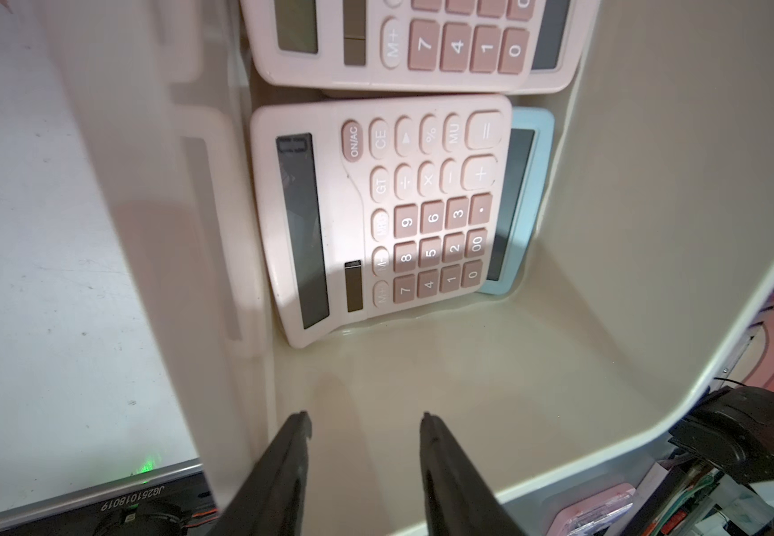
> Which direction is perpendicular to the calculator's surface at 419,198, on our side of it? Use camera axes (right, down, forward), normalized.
[0.40, 0.44, -0.80]
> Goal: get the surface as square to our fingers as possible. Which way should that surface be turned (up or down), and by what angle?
0 deg.
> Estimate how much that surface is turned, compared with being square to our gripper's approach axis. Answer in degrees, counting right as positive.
19
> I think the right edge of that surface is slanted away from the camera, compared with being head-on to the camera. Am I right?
Yes.
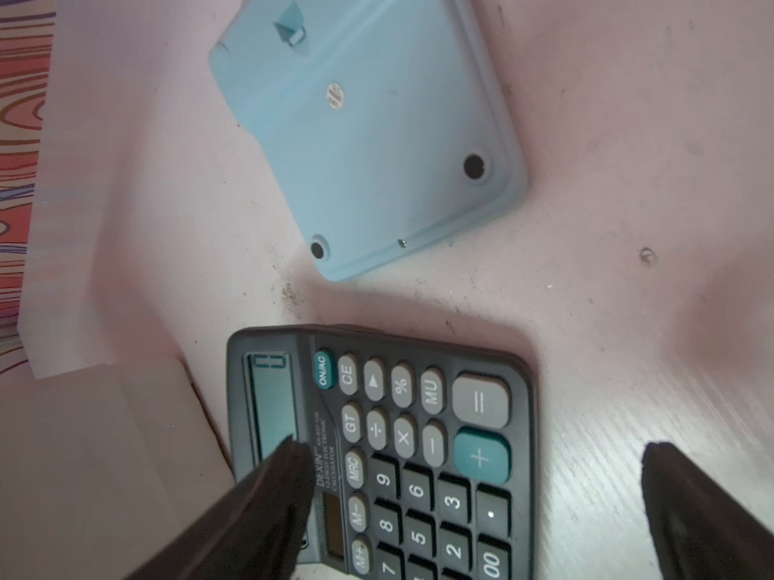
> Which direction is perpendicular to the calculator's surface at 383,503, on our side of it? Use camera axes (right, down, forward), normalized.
[-0.58, 0.21, -0.78]
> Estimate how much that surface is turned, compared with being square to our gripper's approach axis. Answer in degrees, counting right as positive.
-22
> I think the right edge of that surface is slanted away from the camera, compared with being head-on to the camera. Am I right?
No.
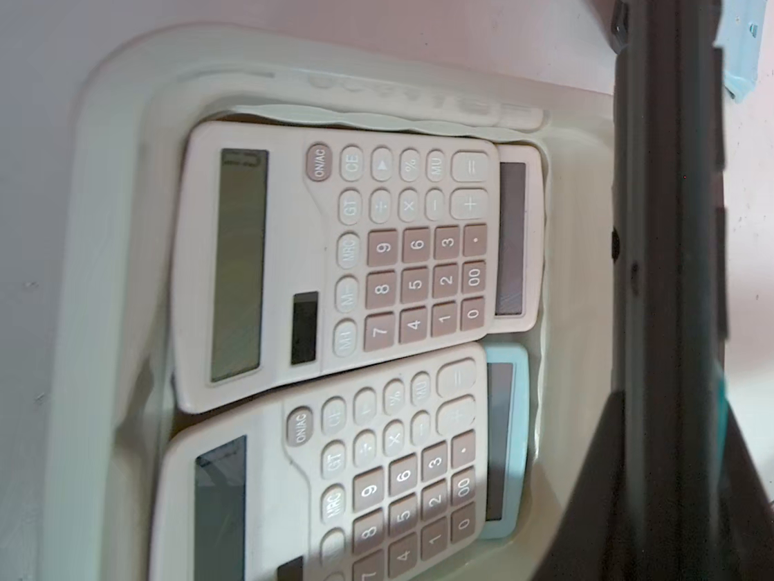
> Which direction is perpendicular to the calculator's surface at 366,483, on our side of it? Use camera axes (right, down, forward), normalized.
[0.26, 0.23, -0.94]
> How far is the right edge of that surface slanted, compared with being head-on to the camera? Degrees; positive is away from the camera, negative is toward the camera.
19
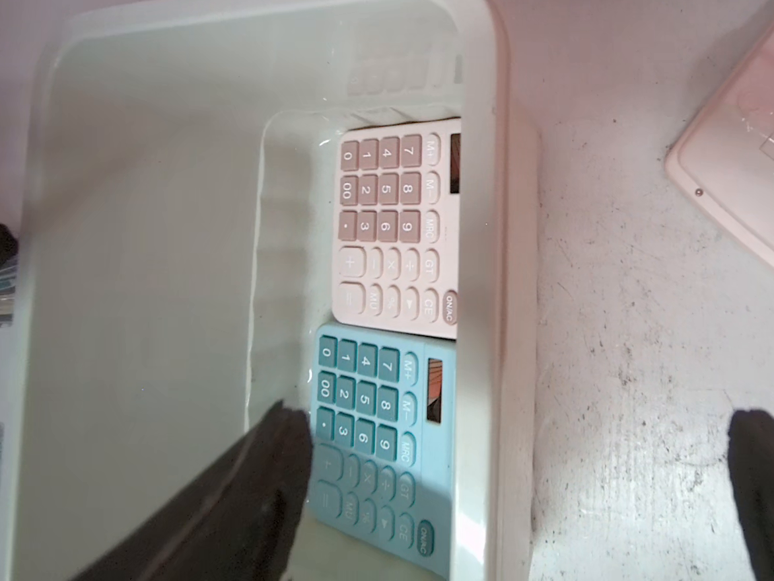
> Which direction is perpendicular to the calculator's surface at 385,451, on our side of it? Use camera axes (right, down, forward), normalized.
[-0.63, 0.14, -0.76]
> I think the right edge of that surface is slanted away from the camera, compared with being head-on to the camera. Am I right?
No.
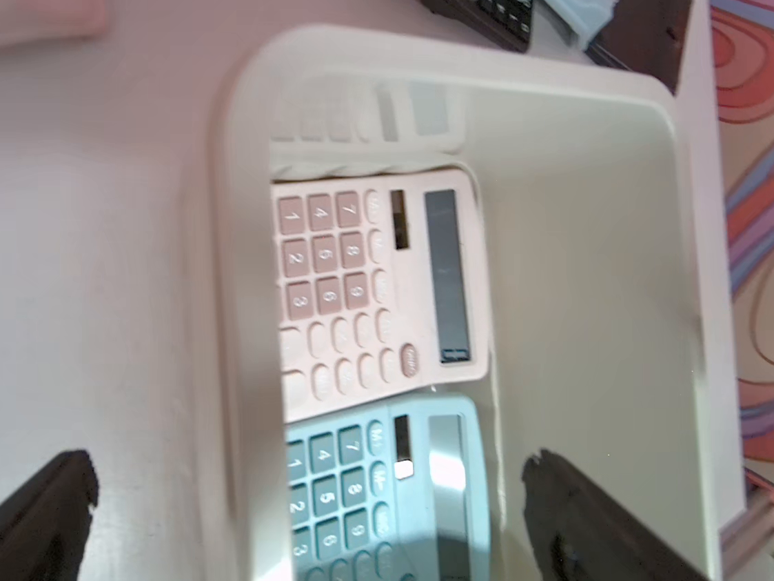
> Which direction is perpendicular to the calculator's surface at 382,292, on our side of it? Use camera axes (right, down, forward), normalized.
[0.55, 0.08, -0.83]
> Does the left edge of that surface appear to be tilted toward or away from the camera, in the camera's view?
Toward.
